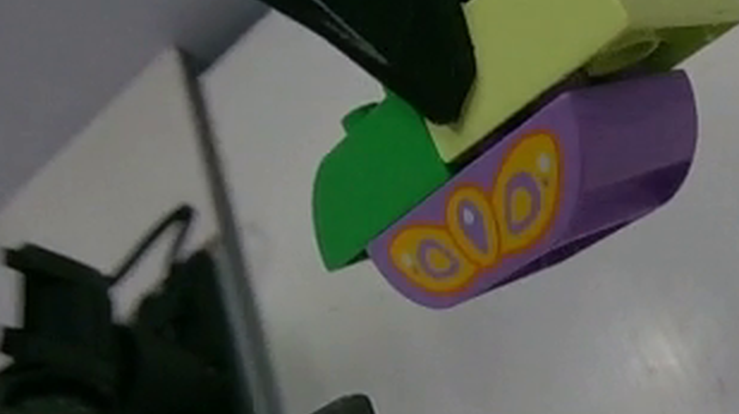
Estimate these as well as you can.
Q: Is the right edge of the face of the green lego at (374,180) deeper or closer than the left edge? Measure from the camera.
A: closer
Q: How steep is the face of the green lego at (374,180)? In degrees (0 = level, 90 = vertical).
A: 33°
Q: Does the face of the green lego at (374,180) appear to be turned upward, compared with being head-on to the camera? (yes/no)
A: no
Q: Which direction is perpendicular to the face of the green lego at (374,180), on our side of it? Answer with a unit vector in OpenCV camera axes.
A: [-0.78, 0.20, -0.59]
